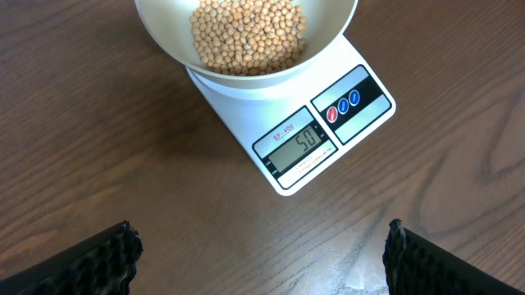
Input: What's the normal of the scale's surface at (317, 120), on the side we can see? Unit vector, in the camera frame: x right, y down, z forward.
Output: [0.08, -0.08, -0.99]
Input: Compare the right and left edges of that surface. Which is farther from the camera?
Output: right
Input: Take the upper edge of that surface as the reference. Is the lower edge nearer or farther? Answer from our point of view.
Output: nearer
